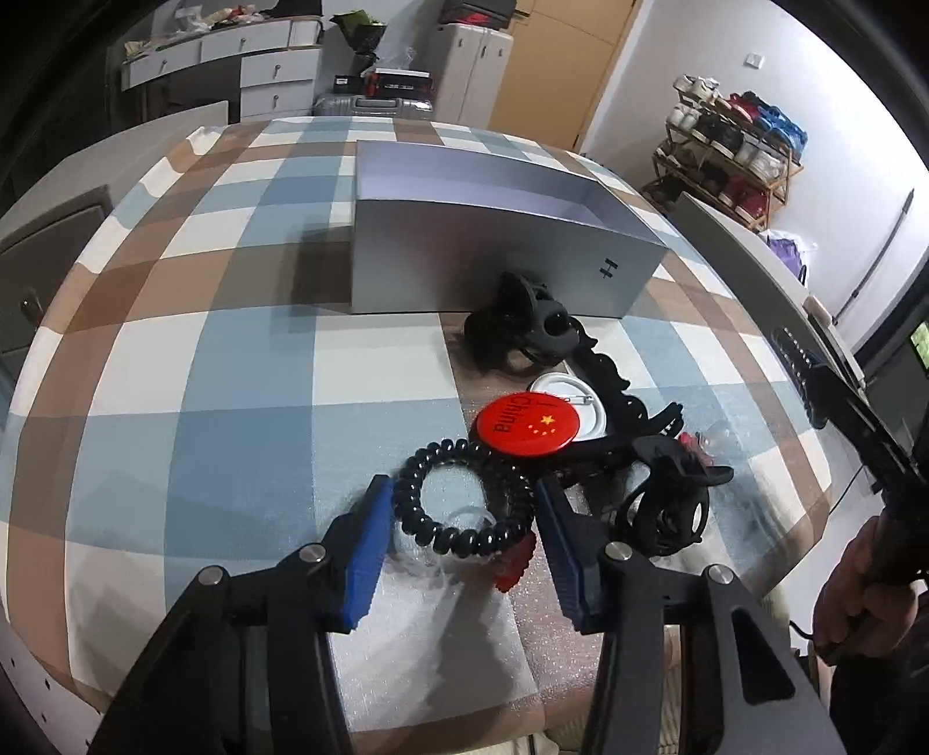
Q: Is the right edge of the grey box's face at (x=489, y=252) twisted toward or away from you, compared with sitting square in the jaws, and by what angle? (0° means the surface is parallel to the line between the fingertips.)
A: 14 degrees away
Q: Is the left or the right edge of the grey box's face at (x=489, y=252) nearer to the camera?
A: Left
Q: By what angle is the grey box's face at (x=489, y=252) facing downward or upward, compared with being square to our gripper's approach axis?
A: 42 degrees down
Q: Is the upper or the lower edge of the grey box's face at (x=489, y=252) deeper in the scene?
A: Lower
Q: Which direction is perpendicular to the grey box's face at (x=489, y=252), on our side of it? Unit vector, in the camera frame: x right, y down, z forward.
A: x=0.25, y=0.79, z=-0.56
